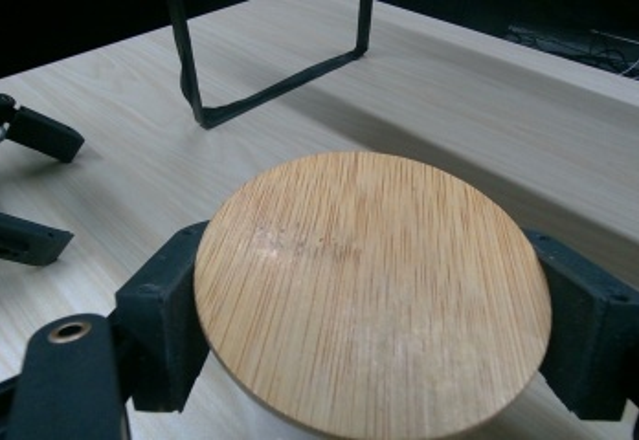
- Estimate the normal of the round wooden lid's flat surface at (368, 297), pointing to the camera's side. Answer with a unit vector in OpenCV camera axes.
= (0.05, -0.68, -0.73)
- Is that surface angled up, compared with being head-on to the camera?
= yep
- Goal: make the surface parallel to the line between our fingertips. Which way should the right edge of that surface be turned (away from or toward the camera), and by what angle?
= turn it toward the camera by 2°
